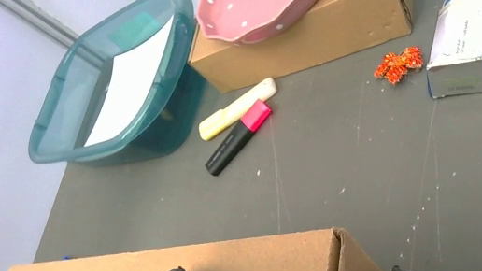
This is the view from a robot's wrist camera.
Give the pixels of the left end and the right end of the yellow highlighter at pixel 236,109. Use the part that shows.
199,135 and 274,82
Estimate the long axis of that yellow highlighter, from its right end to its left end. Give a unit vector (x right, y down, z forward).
[-0.76, 0.50, 0.41]
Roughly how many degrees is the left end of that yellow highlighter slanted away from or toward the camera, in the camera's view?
23° away
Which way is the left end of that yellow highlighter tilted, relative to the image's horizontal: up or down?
down
